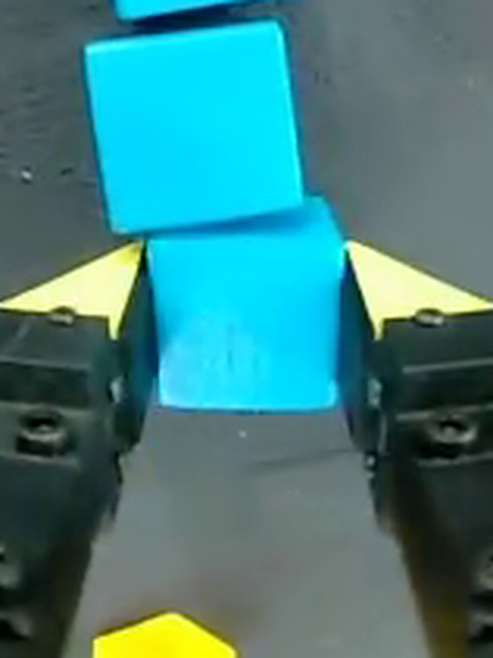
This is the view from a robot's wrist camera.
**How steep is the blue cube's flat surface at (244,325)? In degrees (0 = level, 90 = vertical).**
12 deg.

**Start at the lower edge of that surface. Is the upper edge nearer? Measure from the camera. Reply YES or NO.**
YES

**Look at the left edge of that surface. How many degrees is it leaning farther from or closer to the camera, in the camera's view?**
2 deg farther.

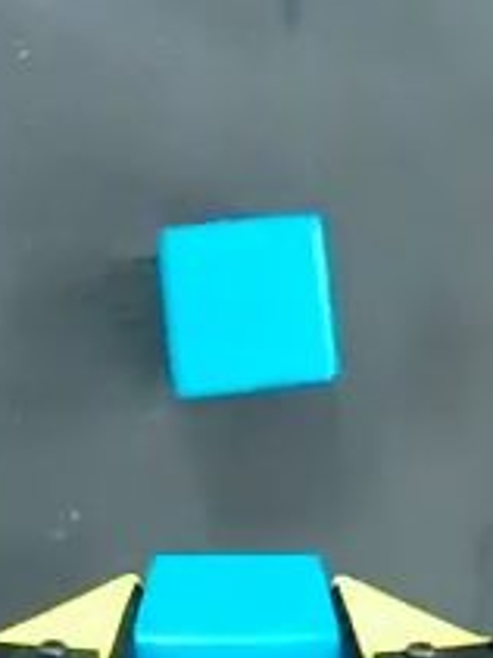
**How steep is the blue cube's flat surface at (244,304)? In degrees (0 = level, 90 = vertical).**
2 deg.

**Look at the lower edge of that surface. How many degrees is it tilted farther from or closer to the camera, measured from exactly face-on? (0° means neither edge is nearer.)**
4 deg closer.

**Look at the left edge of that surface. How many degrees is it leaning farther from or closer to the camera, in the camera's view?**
6 deg closer.

